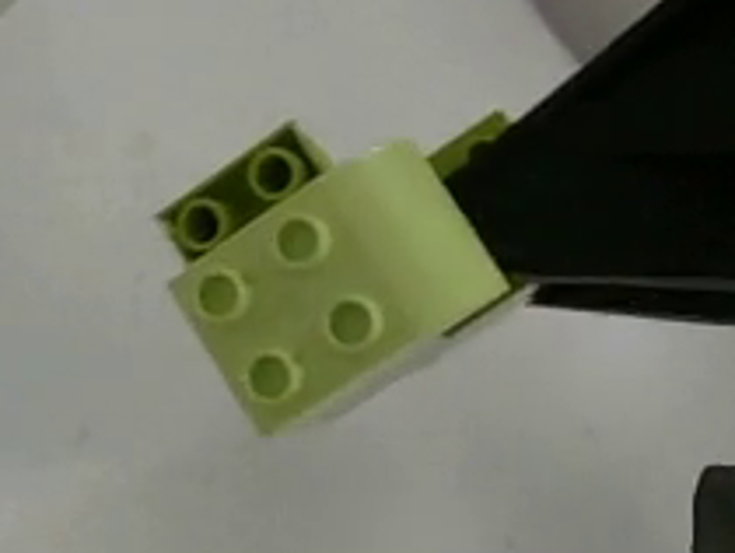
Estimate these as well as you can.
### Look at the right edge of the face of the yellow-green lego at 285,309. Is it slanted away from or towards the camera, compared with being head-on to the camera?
towards the camera

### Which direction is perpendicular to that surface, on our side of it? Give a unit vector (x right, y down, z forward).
(-0.27, -0.10, -0.96)

